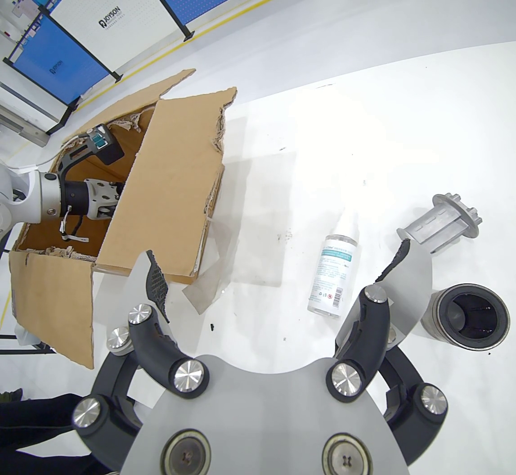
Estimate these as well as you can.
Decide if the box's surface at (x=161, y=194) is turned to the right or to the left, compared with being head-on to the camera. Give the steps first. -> Normal (right, down, forward): x=-0.36, y=-0.29, z=-0.89
Result: left
